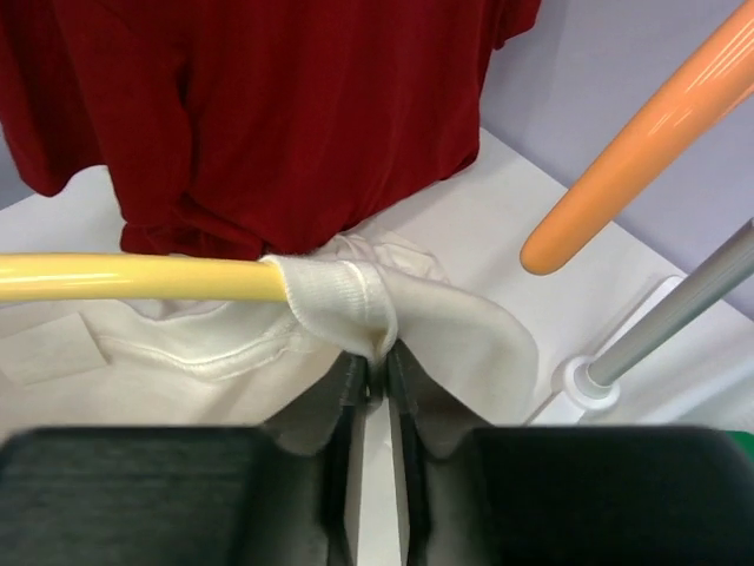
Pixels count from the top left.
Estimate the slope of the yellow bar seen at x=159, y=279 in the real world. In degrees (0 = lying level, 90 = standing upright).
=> 27 deg
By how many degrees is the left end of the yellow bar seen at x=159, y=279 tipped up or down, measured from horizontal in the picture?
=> up by 1 deg
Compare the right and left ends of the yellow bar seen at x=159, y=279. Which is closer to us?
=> the left end
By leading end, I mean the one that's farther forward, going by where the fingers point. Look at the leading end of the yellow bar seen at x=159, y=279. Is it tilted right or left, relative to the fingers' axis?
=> right
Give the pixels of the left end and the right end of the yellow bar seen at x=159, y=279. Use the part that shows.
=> x=0, y=275 and x=286, y=281
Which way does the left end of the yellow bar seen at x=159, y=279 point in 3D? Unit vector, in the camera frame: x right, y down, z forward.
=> (-0.81, -0.02, -0.59)
